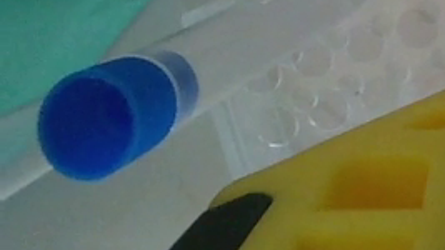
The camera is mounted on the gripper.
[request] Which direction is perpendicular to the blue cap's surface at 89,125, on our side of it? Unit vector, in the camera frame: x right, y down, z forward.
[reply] (-0.32, 0.31, -0.90)
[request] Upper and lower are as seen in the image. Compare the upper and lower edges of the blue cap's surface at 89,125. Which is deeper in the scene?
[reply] the lower edge
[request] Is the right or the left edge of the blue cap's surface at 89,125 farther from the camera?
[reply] the left edge
